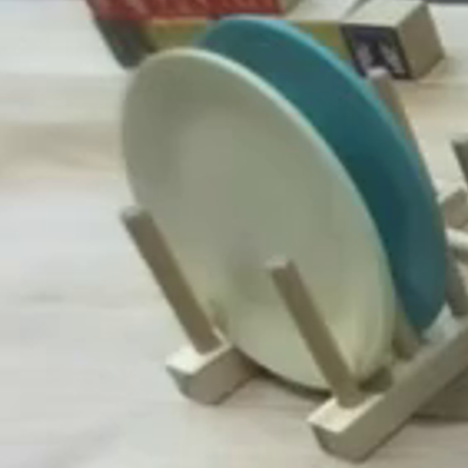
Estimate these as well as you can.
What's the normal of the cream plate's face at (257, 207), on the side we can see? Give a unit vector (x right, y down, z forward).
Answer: (-0.78, 0.40, -0.48)
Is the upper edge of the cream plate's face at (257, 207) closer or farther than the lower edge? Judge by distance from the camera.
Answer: closer
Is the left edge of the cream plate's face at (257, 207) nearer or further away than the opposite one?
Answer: further away
